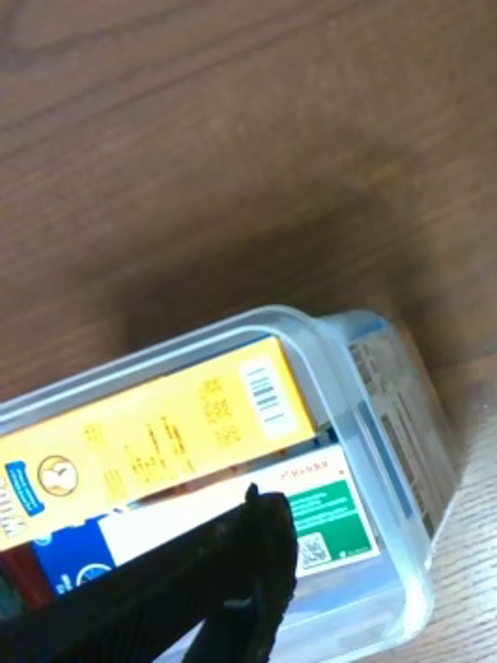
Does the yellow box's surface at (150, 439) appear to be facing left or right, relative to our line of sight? Left
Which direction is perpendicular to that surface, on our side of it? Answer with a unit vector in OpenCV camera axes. (-0.51, 0.17, -0.84)
